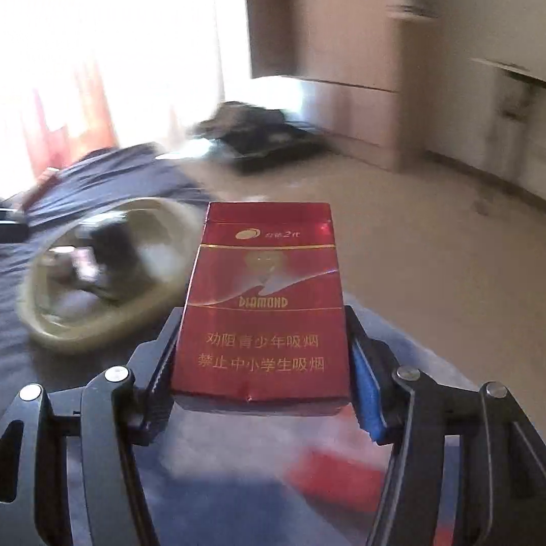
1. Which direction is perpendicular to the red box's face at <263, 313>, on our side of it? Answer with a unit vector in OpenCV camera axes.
[-0.01, -0.57, -0.82]
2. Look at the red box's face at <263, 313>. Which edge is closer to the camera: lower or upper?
Lower.
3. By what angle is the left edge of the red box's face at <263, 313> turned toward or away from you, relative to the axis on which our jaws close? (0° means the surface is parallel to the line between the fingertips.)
Away by 2 degrees.
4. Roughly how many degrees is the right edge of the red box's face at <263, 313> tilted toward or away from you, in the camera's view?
Toward by 2 degrees.
